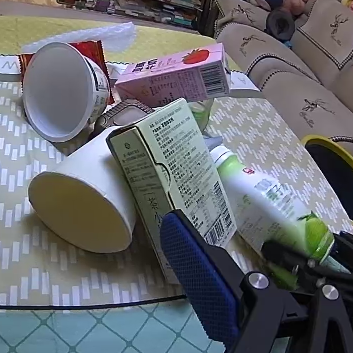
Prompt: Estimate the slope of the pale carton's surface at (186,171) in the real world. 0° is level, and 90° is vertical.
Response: 36°

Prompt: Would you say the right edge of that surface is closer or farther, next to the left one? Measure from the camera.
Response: Farther

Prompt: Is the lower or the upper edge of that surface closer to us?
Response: Lower

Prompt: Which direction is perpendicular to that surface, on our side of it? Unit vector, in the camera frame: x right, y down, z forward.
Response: (0.78, -0.22, -0.58)

